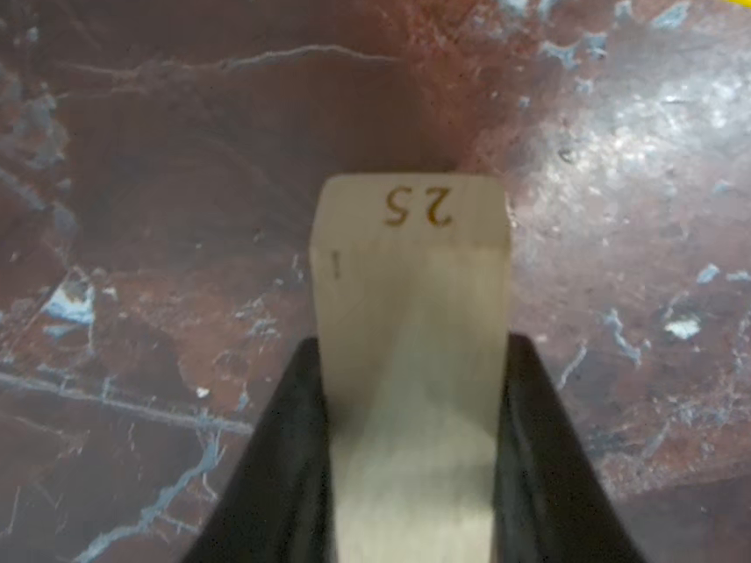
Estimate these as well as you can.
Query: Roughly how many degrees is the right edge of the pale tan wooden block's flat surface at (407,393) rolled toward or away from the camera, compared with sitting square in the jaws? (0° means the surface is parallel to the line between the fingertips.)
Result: toward by 1°
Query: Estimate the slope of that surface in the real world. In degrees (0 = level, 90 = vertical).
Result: 2°
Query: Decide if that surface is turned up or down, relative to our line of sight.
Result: down
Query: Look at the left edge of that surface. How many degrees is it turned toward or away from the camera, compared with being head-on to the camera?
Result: away by 3°
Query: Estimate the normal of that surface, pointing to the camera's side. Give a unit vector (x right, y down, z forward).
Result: (-0.08, 0.66, -0.75)
